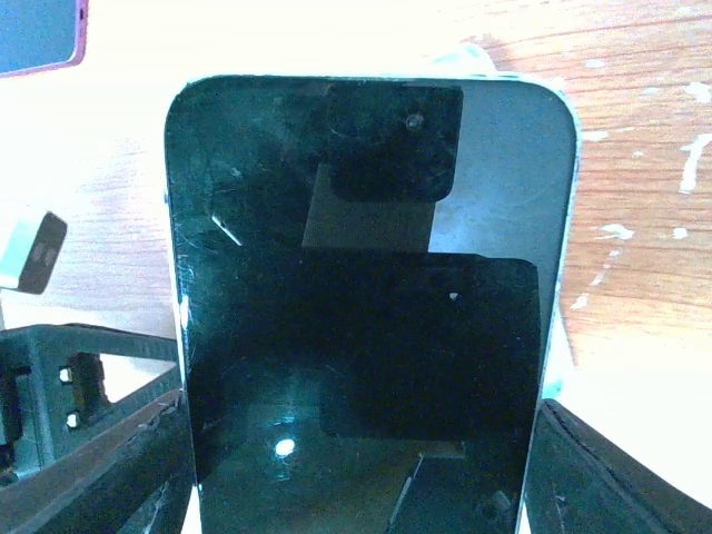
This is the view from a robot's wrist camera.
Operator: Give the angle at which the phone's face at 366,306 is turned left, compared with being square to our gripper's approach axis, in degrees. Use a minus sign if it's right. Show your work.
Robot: Normal (right, down, forward): (-0.02, 0.23, -0.97)
Fingers: (0.01, -0.47, 0.88)
Result: 0
